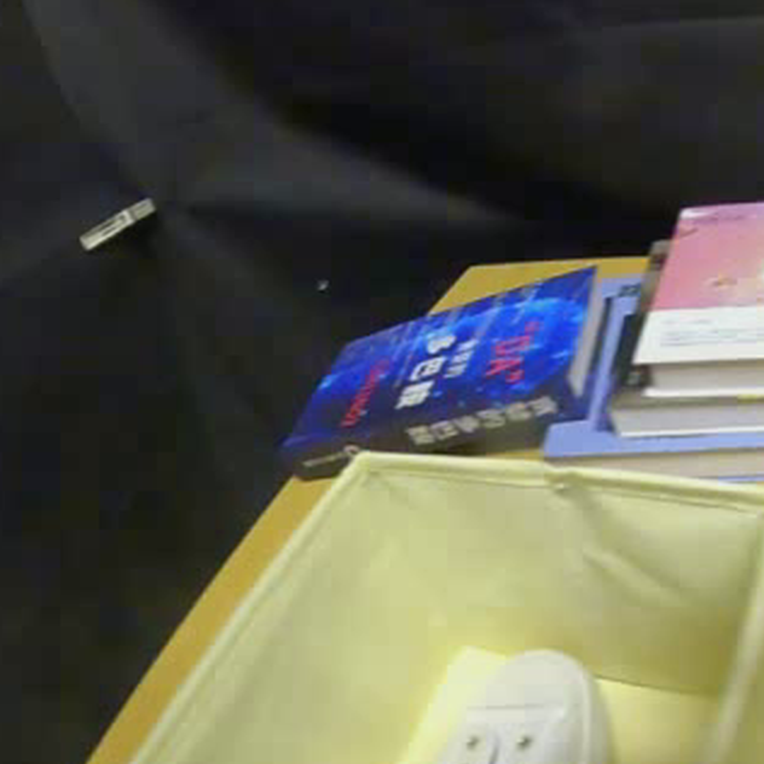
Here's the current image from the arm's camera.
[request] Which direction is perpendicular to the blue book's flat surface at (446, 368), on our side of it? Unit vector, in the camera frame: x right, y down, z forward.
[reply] x=-0.52, y=-0.74, z=-0.43
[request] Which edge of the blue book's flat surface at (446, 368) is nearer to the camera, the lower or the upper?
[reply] Lower.
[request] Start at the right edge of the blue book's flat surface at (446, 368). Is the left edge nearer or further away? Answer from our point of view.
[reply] Further away.
